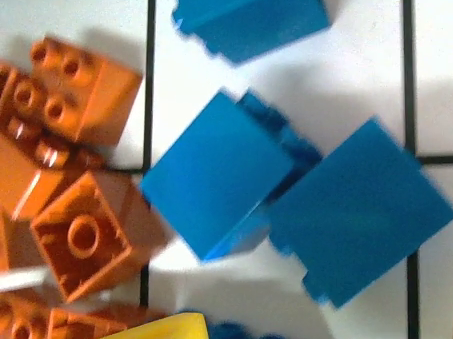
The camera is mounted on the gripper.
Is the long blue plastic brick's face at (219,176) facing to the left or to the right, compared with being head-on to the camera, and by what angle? 29° left
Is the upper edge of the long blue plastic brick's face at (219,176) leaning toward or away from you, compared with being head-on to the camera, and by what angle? 6° away
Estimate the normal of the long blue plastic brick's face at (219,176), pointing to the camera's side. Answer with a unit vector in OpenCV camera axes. x=-0.48, y=-0.10, z=-0.87
